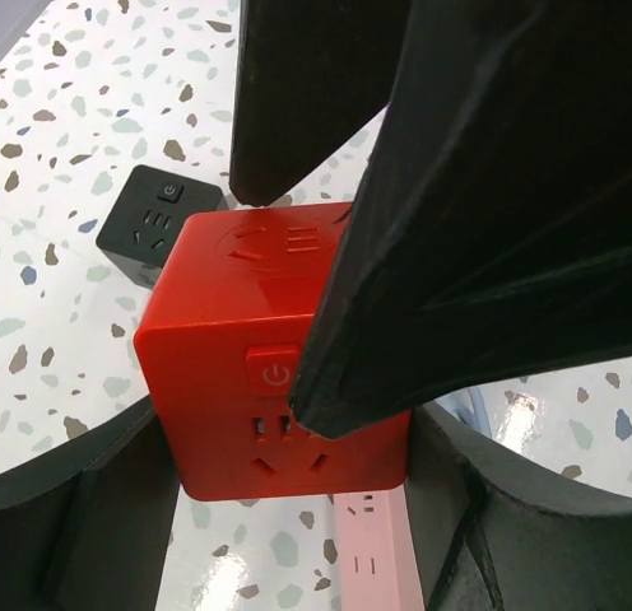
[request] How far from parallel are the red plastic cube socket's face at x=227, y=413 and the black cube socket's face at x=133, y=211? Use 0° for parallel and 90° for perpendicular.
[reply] 52 degrees
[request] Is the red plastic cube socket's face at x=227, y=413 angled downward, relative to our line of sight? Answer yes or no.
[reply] yes
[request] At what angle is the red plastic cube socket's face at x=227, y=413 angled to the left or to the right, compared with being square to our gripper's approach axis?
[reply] 2 degrees to the right
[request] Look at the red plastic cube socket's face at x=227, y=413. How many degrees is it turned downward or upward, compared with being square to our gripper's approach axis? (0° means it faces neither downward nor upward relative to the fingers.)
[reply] 15 degrees upward
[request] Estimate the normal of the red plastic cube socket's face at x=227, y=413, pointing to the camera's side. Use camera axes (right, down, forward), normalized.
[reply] x=0.04, y=0.55, z=-0.84
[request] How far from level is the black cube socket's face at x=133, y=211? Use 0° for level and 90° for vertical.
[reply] 1 degree
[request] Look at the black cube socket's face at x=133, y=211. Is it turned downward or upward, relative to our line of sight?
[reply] upward
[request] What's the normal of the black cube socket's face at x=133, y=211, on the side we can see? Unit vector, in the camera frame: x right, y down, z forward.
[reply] x=-0.04, y=-0.32, z=-0.95
